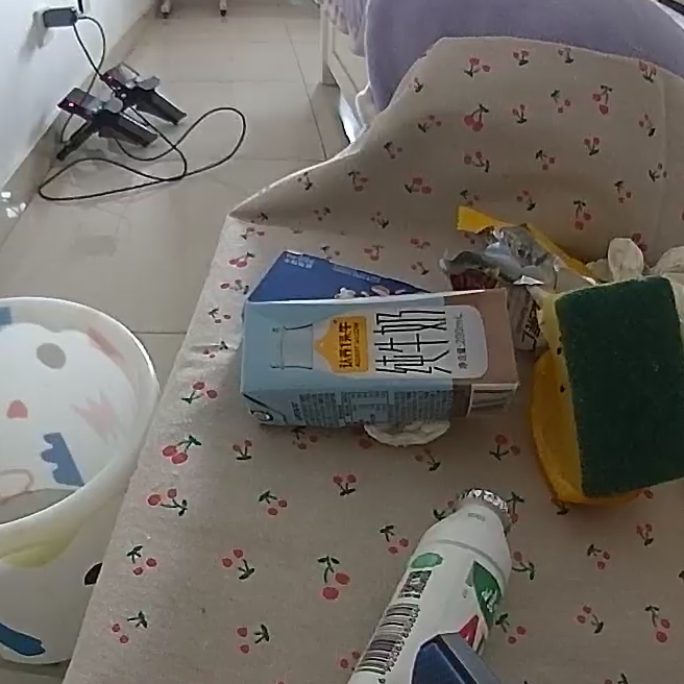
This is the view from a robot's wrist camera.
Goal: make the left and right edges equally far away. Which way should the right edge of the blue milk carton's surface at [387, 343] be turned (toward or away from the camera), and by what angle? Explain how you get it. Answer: Normal (right, down, forward): [-0.07, -0.44, -0.89]
Result: 0 degrees
